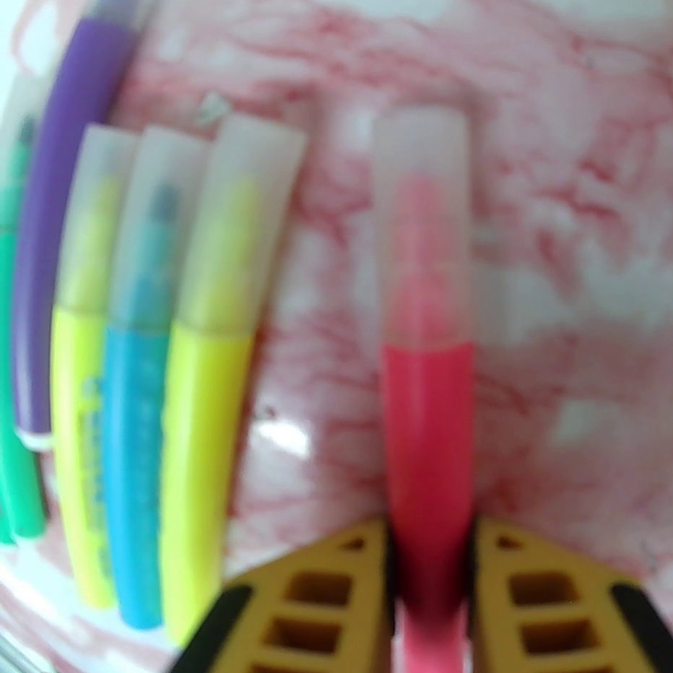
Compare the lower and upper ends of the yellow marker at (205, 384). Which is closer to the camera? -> upper
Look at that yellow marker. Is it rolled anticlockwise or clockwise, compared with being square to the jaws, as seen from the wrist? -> clockwise
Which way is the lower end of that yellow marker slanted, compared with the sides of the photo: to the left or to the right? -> left
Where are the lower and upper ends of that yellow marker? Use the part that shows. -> (193, 645) and (268, 121)
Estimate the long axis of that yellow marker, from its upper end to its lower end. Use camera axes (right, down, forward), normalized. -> x=-0.25, y=0.94, z=0.24
